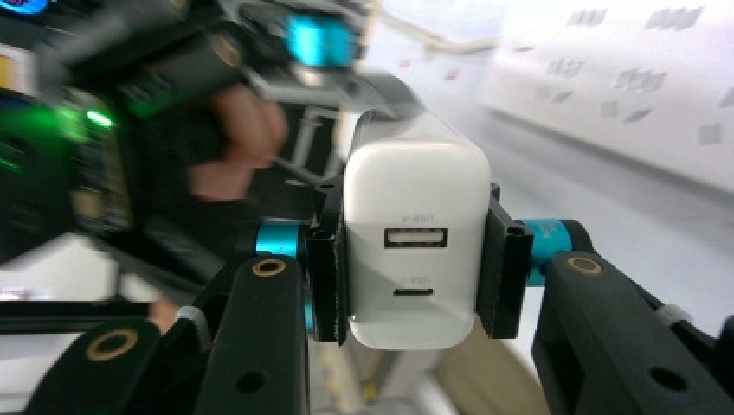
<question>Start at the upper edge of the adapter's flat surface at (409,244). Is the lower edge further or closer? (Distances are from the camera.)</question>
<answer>Further</answer>
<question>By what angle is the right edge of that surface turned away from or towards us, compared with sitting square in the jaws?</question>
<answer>Towards us by 1°</answer>
